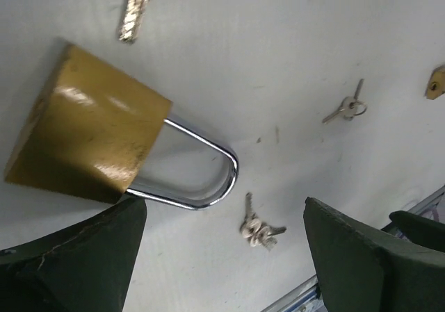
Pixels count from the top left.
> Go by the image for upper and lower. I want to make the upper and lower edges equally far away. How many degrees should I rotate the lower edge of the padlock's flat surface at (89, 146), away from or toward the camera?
Turn it 24° toward the camera.
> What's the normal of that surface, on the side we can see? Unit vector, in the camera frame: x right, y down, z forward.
x=0.50, y=0.43, z=-0.75
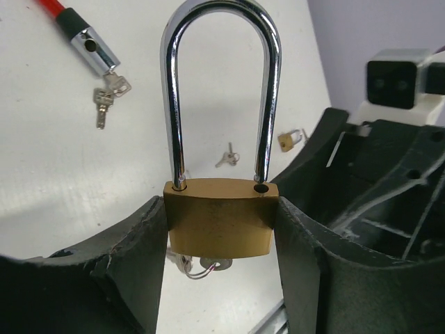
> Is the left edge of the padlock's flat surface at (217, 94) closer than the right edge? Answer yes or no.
Yes.
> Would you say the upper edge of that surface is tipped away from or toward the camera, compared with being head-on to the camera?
Away from the camera.
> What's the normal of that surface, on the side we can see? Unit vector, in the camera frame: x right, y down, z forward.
x=0.70, y=-0.15, z=-0.70
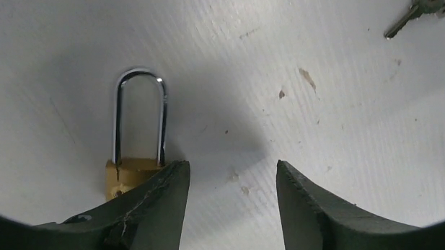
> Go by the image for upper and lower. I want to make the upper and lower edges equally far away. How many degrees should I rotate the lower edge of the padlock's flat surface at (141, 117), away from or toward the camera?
Turn it 19° toward the camera.
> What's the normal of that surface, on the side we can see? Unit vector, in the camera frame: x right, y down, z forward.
x=0.21, y=0.35, z=-0.91
